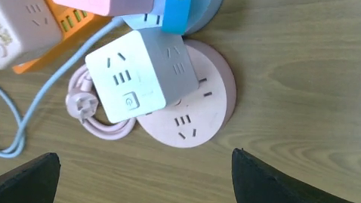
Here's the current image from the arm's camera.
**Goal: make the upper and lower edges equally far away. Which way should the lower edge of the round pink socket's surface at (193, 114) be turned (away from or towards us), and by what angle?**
turn it towards us by 20°

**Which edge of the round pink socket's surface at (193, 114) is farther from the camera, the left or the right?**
left

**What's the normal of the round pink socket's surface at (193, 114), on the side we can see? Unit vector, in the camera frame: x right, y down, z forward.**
[-0.44, 0.28, -0.85]

